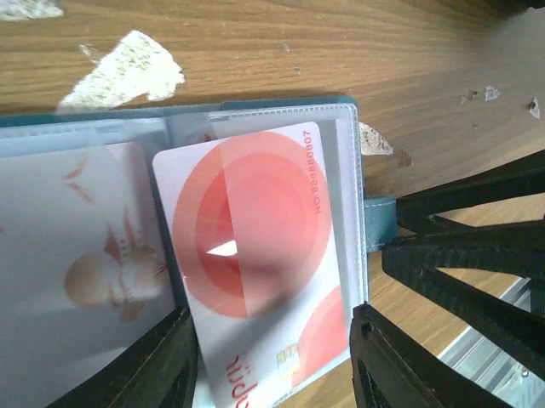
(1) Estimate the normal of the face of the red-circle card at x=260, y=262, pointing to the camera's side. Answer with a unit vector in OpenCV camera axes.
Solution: [0.57, 0.07, -0.82]
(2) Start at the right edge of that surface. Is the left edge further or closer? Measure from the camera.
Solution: Closer.
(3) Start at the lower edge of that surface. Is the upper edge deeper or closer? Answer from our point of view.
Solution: Closer.
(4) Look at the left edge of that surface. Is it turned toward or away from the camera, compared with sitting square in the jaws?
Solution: Toward.
